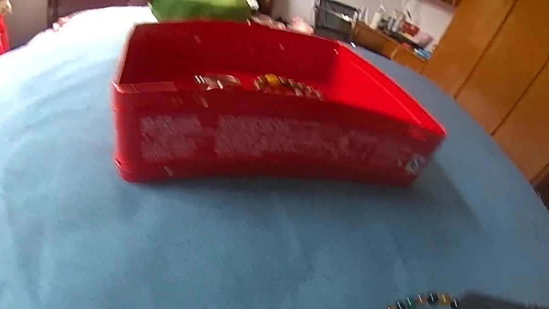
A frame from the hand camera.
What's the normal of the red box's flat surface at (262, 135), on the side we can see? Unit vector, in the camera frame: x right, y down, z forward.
x=0.29, y=0.57, z=-0.77

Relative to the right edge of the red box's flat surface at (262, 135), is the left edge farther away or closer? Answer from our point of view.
closer

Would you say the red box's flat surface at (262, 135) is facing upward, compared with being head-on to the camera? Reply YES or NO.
NO

